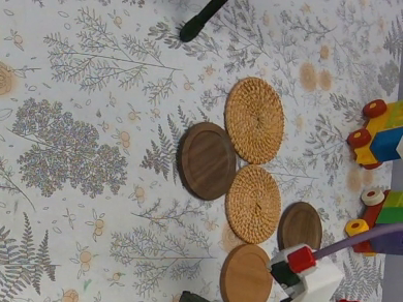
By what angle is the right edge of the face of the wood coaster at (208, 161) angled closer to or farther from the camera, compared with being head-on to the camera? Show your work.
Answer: Normal (right, down, forward): (0.72, -0.16, -0.68)
Result: 47° farther
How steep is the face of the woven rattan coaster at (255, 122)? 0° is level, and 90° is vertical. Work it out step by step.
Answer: Normal (right, down, forward): (0.71, -0.15, -0.69)
Up: (0.71, -0.15, -0.69)
Result: 1°
